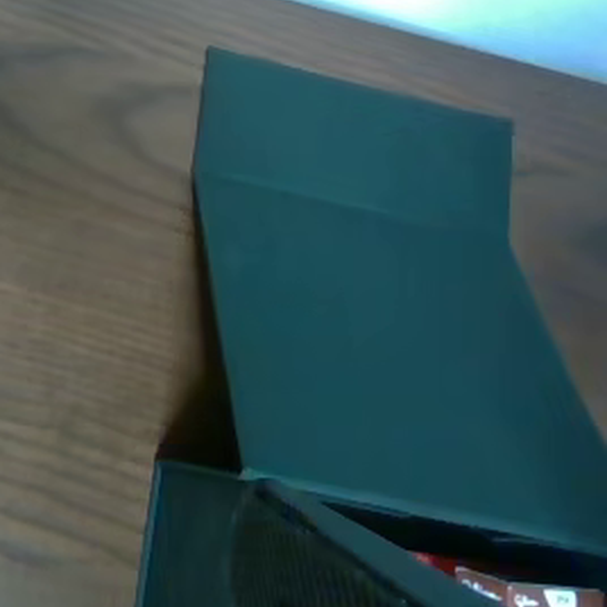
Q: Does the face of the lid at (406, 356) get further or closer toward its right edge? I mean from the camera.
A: Further.
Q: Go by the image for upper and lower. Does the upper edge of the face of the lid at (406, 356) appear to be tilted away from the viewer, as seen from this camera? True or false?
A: True.
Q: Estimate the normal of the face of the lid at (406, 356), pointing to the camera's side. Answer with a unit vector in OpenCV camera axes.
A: [0.58, -0.53, -0.62]
